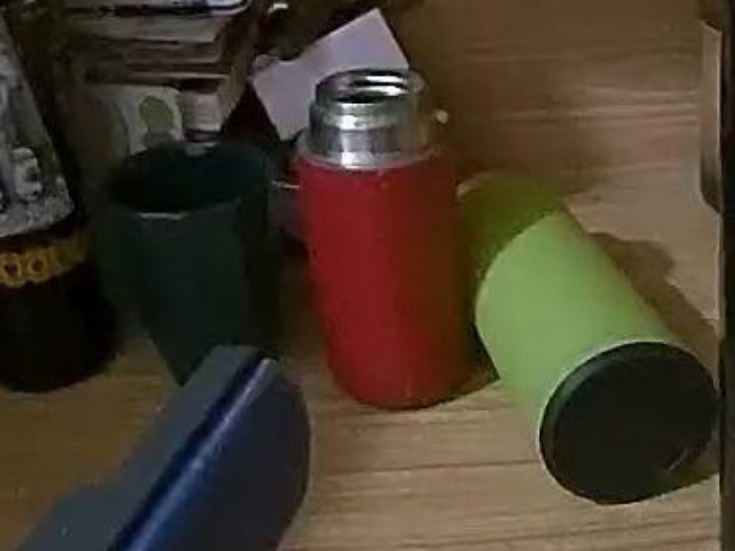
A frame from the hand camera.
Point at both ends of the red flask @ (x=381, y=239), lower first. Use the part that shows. (x=407, y=408) and (x=362, y=69)
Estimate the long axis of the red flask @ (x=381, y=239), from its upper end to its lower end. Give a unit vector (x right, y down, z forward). (0.12, 0.91, 0.41)
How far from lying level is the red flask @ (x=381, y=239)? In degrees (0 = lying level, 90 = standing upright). 86°.
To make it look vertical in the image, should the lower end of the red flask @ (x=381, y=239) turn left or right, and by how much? Turn it left by 7°.
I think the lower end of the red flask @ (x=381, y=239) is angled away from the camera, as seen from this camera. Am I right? Yes.
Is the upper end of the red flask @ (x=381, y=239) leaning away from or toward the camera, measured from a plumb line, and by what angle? Away from the camera by 4°.
